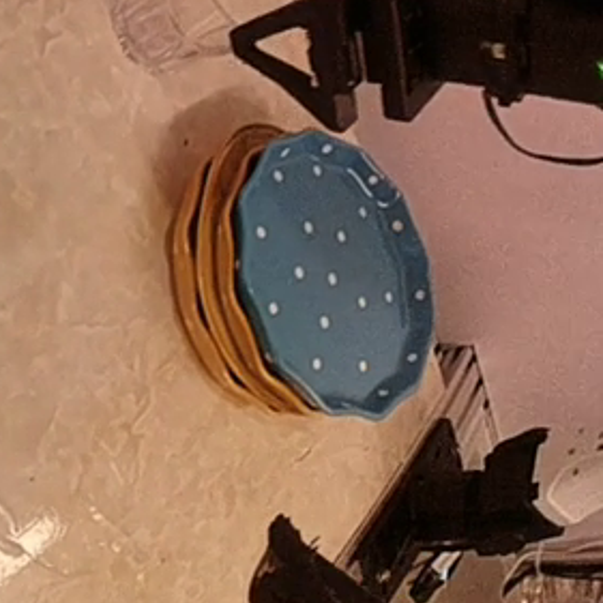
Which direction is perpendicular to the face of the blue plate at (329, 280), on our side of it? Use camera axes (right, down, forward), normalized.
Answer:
(0.72, -0.22, -0.66)
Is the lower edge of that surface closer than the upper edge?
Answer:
Yes
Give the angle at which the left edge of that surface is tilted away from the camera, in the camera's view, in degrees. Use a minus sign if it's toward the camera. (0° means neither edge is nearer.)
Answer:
-50
